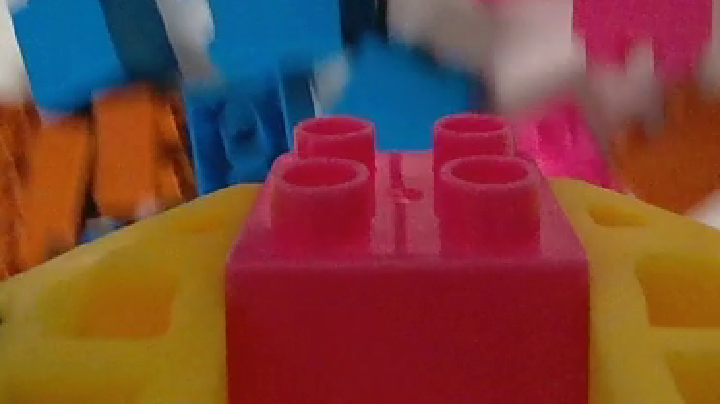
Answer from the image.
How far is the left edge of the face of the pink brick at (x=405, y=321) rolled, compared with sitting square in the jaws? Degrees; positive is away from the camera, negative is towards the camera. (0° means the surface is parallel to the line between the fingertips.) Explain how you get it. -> Normal (right, down, forward): x=-0.03, y=0.40, z=-0.92
Line between the fingertips: x=1.00, y=-0.01, z=-0.05
Result: -1
